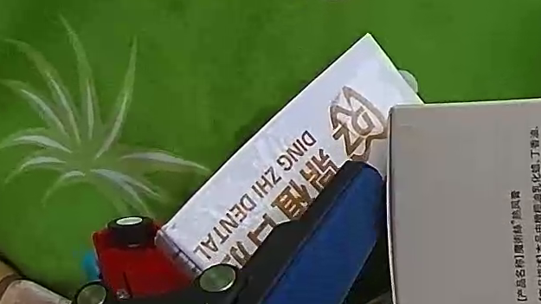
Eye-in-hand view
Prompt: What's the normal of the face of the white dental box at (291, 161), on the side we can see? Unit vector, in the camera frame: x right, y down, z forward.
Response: (0.34, -0.24, -0.91)

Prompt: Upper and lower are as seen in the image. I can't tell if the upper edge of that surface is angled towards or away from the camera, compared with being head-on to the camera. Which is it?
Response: Away

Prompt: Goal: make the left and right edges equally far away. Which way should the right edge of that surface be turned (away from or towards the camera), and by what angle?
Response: Turn it towards the camera by 22 degrees

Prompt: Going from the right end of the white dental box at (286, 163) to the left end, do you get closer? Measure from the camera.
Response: Yes

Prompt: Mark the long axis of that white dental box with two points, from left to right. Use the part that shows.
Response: (181, 267) and (399, 62)

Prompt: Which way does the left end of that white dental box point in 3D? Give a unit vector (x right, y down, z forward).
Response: (-0.70, 0.59, -0.41)

